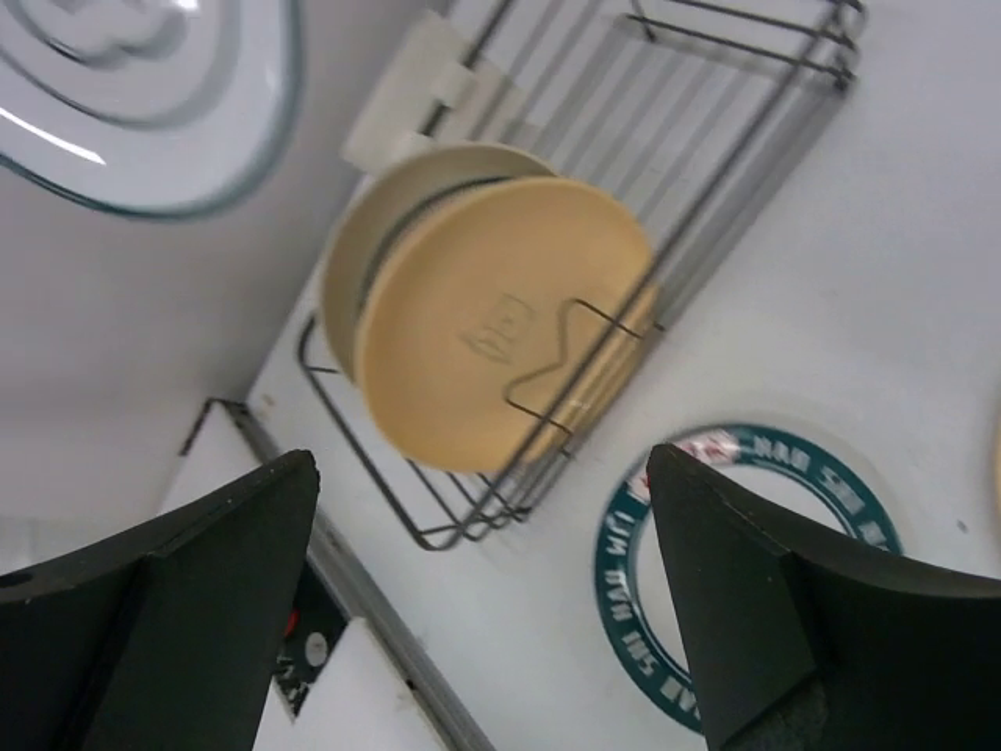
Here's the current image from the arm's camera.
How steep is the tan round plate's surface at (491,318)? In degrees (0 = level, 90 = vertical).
73 degrees.
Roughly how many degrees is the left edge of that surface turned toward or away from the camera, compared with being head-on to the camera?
22 degrees toward the camera.
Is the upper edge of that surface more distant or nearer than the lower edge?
Nearer.
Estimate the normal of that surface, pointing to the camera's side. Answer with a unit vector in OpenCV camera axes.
x=0.36, y=0.47, z=-0.81
